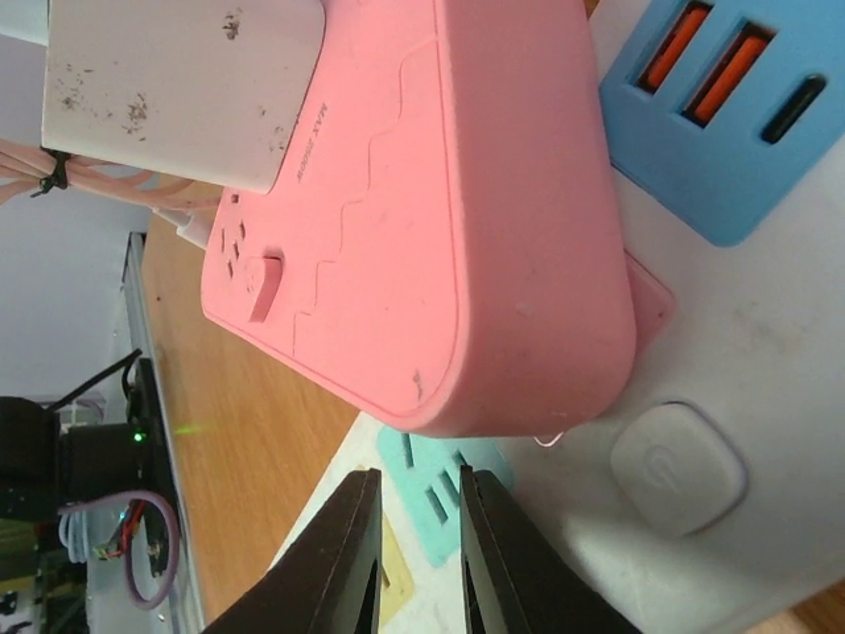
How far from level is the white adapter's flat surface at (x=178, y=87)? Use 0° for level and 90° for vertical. 85 degrees.
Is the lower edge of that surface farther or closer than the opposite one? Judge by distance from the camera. Farther.
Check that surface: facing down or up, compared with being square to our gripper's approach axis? Down.
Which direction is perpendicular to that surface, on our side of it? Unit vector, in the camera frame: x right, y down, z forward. x=0.38, y=0.65, z=-0.66
